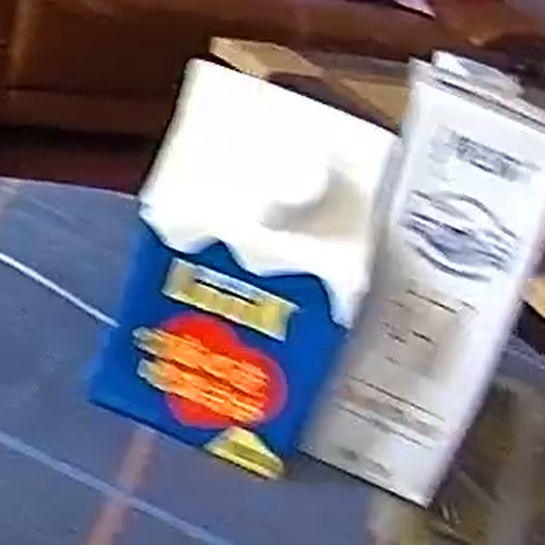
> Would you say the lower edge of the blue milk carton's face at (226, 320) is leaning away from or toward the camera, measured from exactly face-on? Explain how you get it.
Normal (right, down, forward): (-0.06, 0.38, -0.92)
Result: Away.
